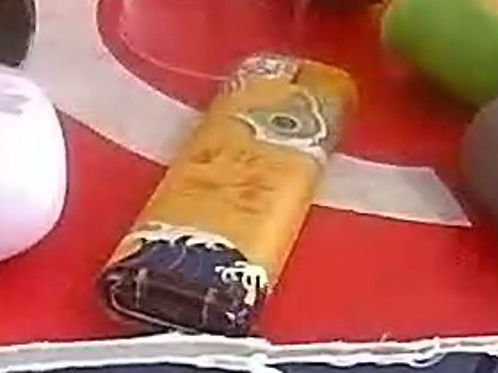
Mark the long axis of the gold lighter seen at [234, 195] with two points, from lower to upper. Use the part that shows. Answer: [156, 341] and [311, 50]
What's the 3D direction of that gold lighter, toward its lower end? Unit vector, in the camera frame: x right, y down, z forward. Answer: (-0.26, 0.50, -0.83)
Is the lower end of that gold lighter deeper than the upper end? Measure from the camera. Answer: no
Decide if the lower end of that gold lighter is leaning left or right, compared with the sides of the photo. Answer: left
